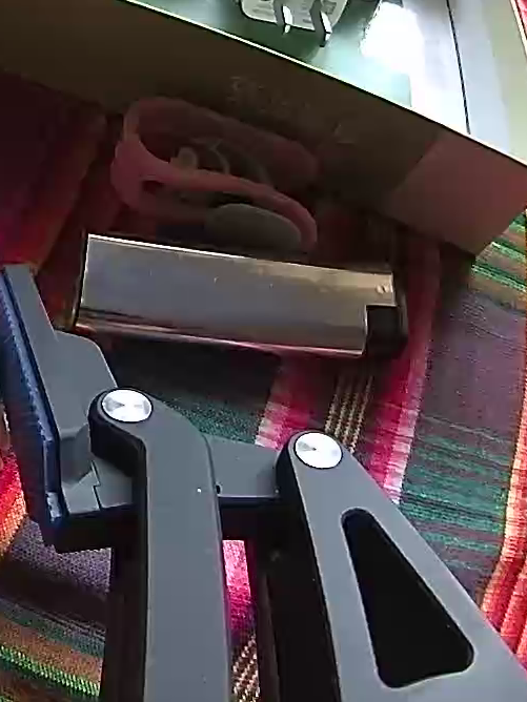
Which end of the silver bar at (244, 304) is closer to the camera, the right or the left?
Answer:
Left.
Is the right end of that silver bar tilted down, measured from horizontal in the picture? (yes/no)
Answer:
Yes.
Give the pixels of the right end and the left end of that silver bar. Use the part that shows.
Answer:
(406, 326) and (80, 275)
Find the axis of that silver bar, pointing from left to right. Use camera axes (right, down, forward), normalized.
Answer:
x=0.92, y=0.16, z=0.37
